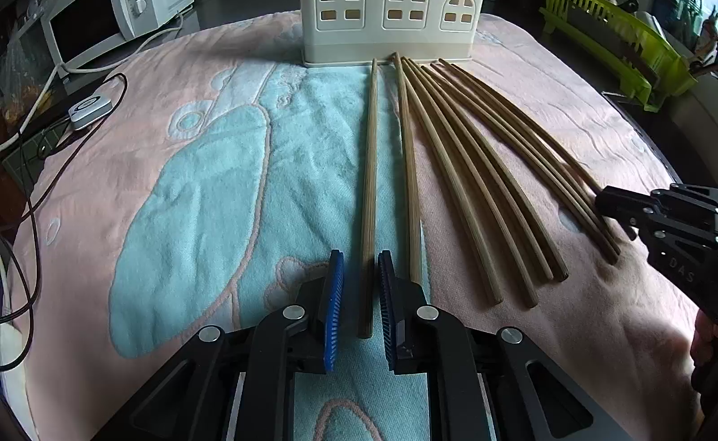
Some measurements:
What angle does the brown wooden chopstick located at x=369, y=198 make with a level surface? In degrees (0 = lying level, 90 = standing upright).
1°
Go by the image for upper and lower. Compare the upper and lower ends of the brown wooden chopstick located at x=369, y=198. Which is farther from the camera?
upper
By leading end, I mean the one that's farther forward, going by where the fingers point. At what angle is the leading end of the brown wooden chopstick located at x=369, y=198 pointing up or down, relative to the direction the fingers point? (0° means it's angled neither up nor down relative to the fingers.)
up by 37°
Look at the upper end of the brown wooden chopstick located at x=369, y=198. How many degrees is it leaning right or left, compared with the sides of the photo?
right by 2°
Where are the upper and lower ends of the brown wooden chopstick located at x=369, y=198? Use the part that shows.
x=373, y=58 and x=364, y=338
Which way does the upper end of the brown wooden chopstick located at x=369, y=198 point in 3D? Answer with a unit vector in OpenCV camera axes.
x=0.05, y=-0.85, z=0.52
